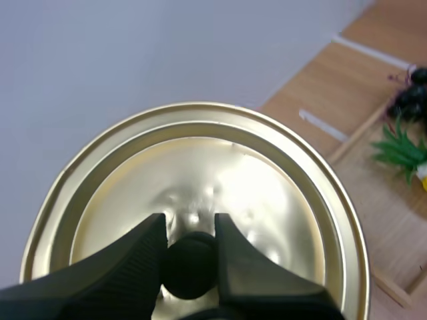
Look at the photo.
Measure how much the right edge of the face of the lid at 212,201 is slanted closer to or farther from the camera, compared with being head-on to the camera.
5 degrees closer
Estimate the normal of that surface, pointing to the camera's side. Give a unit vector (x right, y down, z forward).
x=-0.08, y=-0.25, z=-0.97
